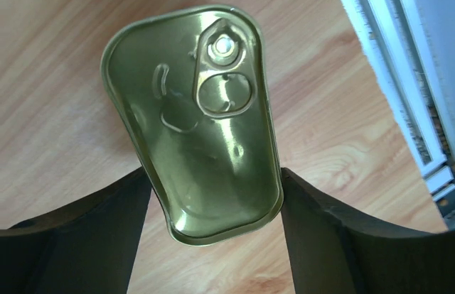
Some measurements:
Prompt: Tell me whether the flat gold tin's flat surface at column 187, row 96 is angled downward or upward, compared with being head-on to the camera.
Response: Down.

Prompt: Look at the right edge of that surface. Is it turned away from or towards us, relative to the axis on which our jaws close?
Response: Away.

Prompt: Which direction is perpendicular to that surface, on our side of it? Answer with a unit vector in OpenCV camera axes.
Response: x=0.18, y=0.40, z=-0.90

